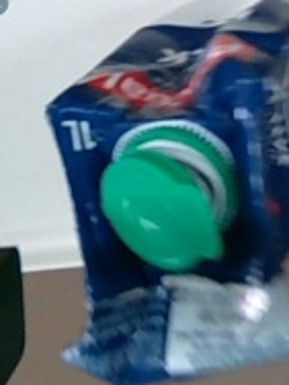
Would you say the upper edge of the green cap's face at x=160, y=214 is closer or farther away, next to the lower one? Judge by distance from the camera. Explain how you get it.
Normal (right, down, forward): (-0.35, 0.31, -0.88)
Result: closer

